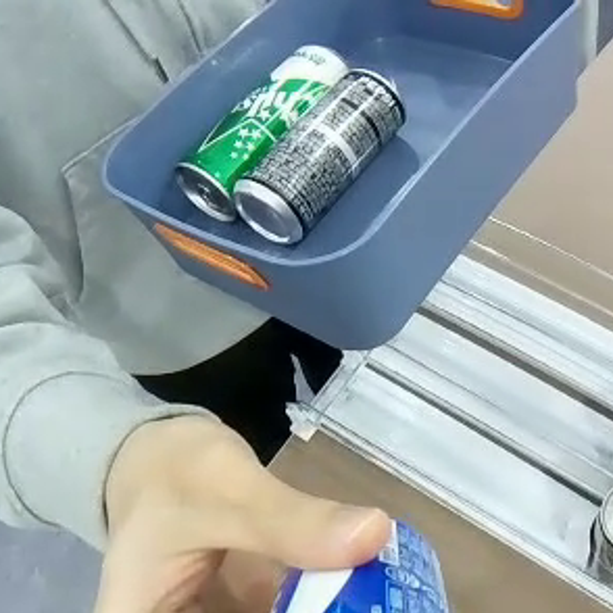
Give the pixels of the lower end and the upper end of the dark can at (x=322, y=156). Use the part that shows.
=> (x=254, y=228) and (x=393, y=86)
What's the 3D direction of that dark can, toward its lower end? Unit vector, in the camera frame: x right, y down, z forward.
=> x=-0.61, y=0.73, z=-0.30
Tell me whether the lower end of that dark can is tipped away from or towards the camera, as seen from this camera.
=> Towards
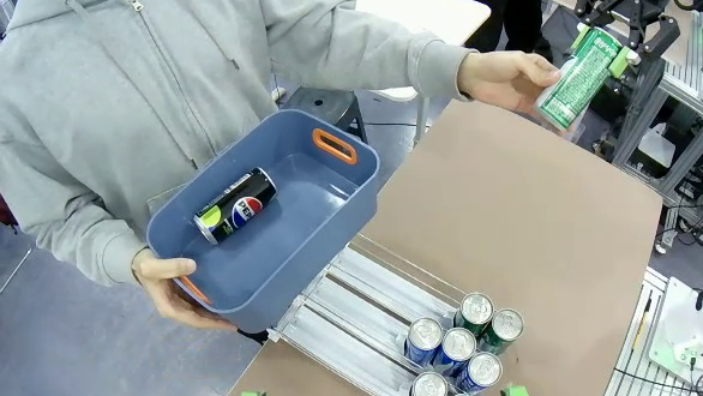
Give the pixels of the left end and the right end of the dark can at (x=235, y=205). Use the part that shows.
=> (x=202, y=234) and (x=269, y=178)
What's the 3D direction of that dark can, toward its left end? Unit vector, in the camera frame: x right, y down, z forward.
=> x=-0.71, y=0.61, z=-0.35
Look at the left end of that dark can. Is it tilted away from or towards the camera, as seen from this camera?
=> Towards
